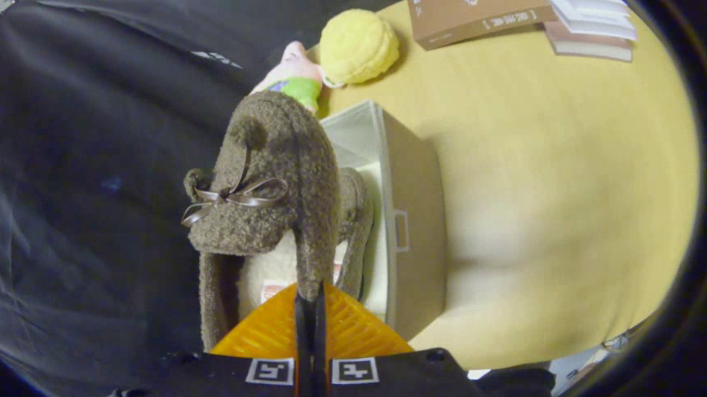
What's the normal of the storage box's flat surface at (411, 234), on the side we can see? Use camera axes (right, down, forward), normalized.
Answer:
[0.82, -0.15, -0.54]
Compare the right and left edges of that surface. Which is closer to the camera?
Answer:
left
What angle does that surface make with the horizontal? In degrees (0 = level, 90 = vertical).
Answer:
88°
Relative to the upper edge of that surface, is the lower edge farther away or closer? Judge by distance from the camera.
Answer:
closer
